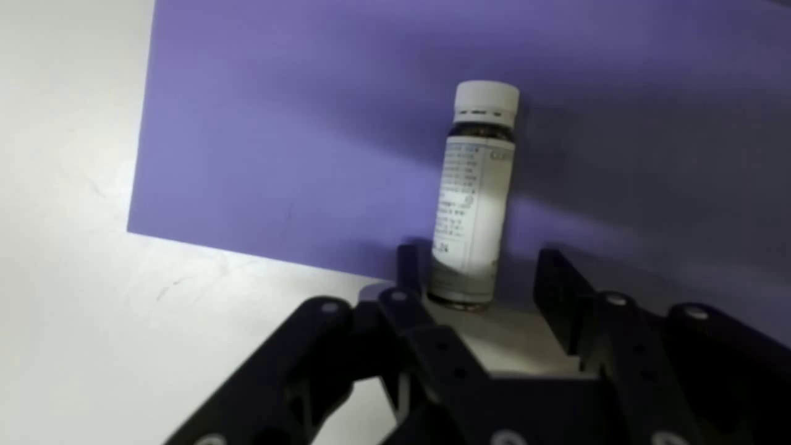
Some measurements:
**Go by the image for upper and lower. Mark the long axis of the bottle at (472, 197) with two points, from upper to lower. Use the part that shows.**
(489, 80) and (456, 308)

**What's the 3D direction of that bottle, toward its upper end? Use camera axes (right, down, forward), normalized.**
x=0.12, y=-0.98, z=-0.14

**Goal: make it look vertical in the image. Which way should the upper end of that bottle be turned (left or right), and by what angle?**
turn it left by 8 degrees

